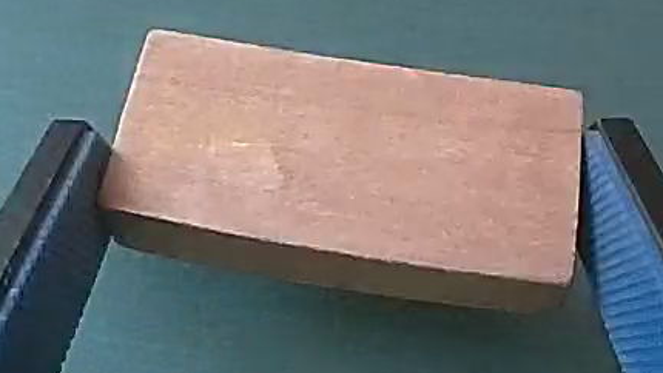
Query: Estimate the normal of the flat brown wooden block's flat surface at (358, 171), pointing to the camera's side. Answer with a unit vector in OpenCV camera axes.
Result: (-0.07, -0.35, -0.93)
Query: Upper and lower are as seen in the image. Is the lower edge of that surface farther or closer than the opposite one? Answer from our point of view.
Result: Closer
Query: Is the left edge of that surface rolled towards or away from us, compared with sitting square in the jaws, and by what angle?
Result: Away from us by 4 degrees
